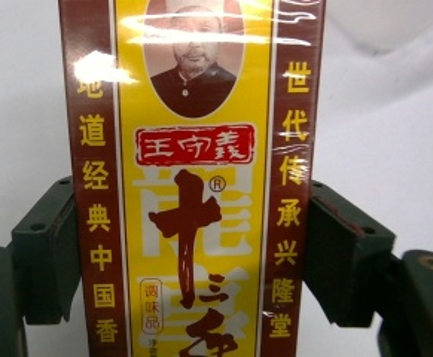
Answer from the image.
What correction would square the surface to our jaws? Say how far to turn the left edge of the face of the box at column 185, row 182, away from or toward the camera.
0°
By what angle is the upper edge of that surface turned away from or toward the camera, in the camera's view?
toward by 13°
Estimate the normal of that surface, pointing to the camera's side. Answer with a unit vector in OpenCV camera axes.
(0.19, 0.22, -0.96)
